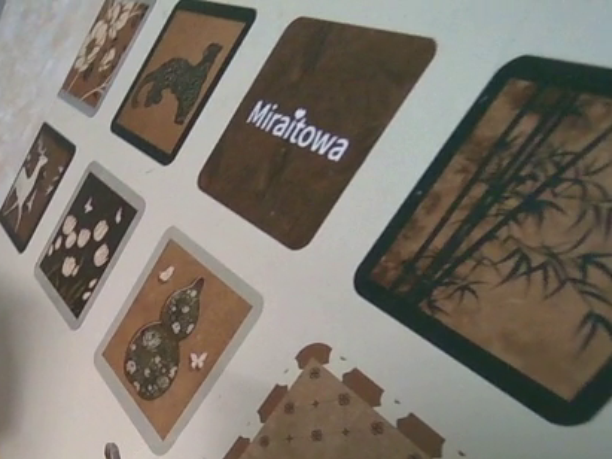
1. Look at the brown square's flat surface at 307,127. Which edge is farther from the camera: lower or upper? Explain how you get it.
Normal (right, down, forward): x=-0.56, y=-0.39, z=-0.73
Result: the upper edge
